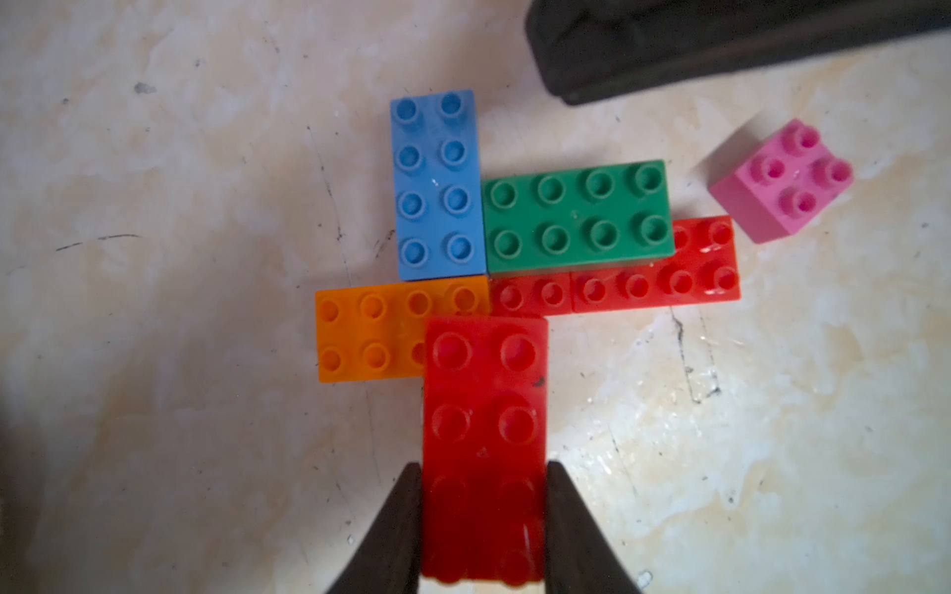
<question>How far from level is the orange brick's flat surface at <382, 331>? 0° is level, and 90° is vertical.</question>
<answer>2 degrees.</answer>
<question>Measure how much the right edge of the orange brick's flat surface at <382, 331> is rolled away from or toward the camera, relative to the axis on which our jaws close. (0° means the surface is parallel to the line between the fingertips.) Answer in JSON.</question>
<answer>{"direction": "toward", "degrees": 3}</answer>
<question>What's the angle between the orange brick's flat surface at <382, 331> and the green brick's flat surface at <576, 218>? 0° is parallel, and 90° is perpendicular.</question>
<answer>3 degrees.</answer>
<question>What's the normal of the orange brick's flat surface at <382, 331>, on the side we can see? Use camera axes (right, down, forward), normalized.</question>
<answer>x=-0.07, y=-0.02, z=-1.00</answer>
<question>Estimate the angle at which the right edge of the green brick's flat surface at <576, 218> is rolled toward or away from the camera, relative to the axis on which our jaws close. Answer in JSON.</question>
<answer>{"direction": "toward", "degrees": 6}</answer>
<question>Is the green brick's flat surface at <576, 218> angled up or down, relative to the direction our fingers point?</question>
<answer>Up.</answer>
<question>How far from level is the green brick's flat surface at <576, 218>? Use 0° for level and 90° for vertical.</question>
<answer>2 degrees.</answer>
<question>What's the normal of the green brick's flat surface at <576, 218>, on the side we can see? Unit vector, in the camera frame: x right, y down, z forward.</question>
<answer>x=-0.11, y=-0.03, z=-0.99</answer>
